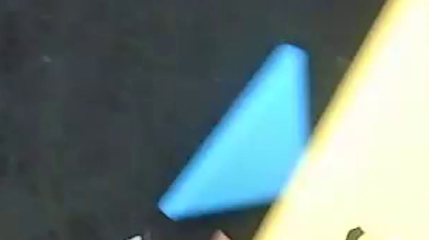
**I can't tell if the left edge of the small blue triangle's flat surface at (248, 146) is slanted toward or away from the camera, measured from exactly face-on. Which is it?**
toward the camera

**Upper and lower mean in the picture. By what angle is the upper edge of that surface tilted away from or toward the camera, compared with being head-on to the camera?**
4 degrees toward the camera

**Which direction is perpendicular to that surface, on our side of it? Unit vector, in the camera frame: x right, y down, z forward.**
(0.13, 0.02, -0.99)

